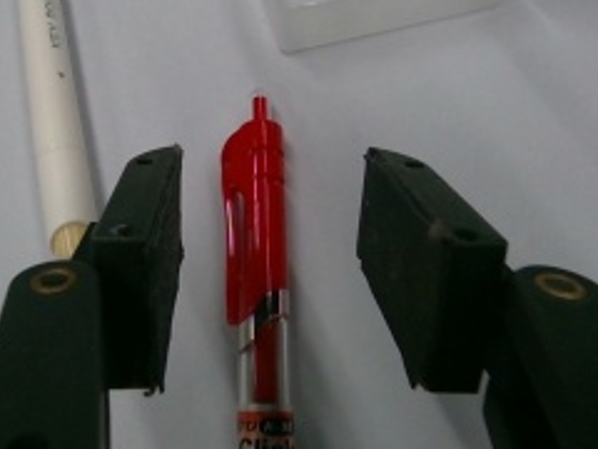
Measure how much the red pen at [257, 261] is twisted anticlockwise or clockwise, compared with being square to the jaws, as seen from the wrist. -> 2 deg anticlockwise.
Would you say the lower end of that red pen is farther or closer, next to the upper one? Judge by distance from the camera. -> Closer.
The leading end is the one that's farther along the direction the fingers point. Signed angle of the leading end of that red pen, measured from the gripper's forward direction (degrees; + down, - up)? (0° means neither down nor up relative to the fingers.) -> -46
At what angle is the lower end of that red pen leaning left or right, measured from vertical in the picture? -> 3 deg right.
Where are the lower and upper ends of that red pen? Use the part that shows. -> [266, 448] and [248, 96]
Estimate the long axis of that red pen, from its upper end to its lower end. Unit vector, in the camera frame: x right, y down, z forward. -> [0.08, 0.95, -0.30]
